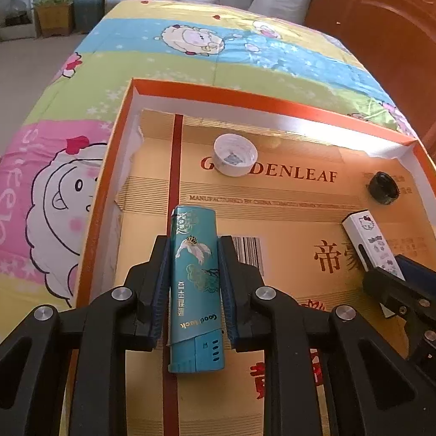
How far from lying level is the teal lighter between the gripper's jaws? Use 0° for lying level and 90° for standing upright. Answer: 7 degrees
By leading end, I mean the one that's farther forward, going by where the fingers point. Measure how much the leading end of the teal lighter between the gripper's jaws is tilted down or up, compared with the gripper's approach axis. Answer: 43 degrees up
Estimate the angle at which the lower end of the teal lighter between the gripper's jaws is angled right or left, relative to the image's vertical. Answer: 1 degree right
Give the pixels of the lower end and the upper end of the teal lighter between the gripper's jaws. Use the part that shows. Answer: (196, 374) and (193, 205)
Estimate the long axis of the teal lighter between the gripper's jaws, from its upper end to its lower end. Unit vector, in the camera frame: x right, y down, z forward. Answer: x=0.05, y=0.93, z=-0.37
